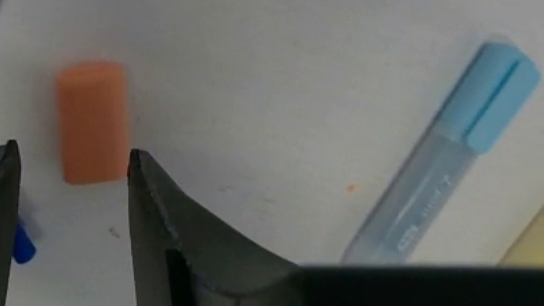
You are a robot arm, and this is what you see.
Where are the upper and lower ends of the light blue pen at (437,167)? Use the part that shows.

(519,48) and (362,275)

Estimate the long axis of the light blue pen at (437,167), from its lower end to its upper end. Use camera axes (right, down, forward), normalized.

[0.52, -0.85, -0.10]

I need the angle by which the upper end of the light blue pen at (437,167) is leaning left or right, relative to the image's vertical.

Right by 35°.

